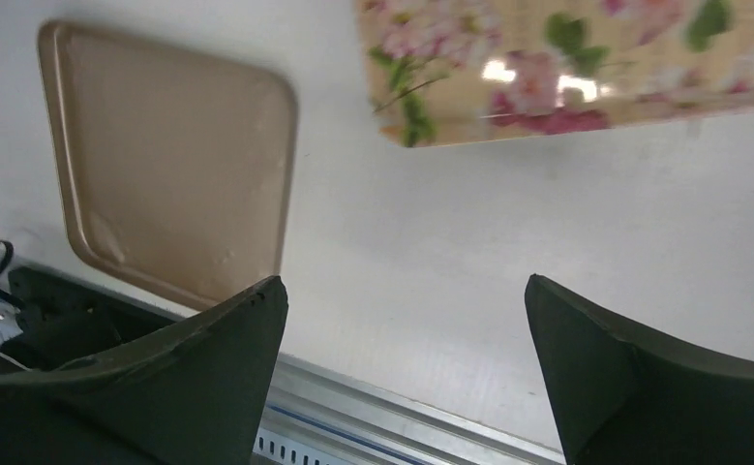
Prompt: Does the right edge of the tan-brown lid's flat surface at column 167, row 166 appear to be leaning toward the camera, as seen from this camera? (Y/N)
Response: Y

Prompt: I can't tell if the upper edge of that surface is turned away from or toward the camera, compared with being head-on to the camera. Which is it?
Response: Toward the camera.

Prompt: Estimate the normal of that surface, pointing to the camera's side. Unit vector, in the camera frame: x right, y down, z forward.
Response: [-0.33, 0.32, -0.89]

